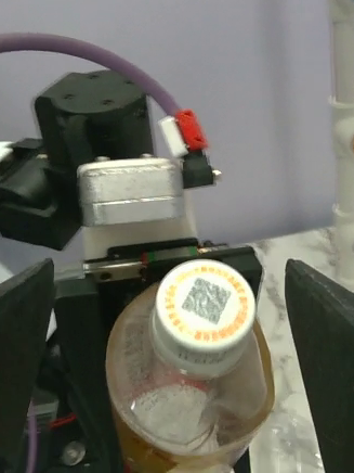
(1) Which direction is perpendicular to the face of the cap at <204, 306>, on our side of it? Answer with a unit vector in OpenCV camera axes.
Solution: [-0.03, -0.51, -0.86]
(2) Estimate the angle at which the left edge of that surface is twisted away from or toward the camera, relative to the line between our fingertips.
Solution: 1 deg toward
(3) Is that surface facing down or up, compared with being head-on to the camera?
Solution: Up
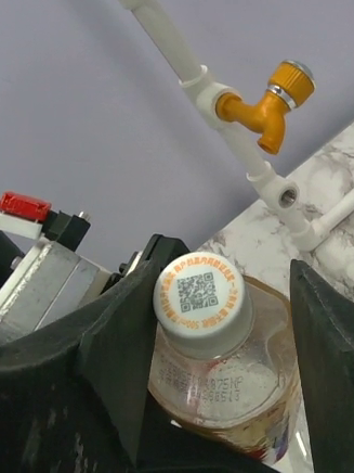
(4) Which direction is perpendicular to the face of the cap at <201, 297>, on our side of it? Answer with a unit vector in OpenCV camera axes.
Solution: [-0.22, -0.45, -0.86]
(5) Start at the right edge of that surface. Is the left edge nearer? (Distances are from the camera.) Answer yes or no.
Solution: No
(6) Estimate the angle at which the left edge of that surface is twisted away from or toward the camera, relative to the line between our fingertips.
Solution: 4 deg away
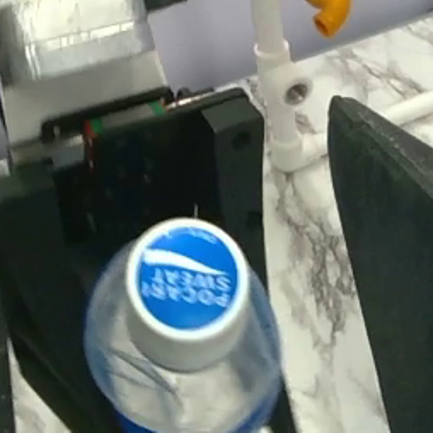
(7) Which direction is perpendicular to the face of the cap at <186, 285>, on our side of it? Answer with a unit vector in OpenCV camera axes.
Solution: [-0.05, -0.36, -0.93]
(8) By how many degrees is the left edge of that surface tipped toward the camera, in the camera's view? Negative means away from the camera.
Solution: -6
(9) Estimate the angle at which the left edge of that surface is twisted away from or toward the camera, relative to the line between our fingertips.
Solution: 5 deg away
